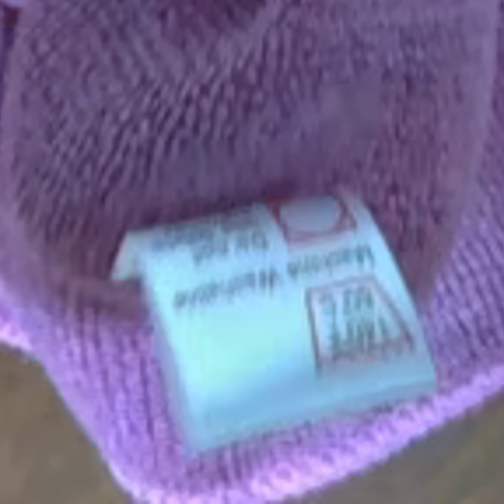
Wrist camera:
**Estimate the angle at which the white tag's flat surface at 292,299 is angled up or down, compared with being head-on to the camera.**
29° up

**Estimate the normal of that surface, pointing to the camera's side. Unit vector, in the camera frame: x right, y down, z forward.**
[0.02, -0.51, -0.86]

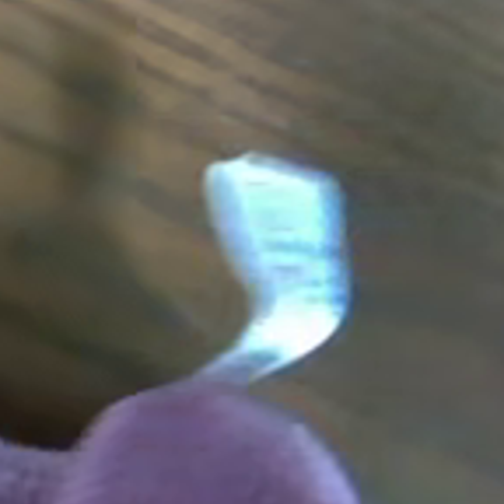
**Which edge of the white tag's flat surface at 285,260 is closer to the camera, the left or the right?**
The left edge

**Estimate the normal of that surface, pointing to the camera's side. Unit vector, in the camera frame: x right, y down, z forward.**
[0.85, 0.07, -0.53]

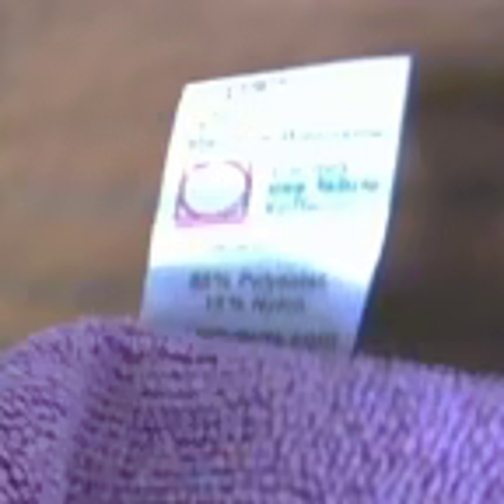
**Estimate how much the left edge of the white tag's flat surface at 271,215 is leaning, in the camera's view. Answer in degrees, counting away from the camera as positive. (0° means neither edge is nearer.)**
8

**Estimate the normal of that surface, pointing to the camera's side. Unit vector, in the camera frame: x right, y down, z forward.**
[-0.13, -0.44, -0.89]

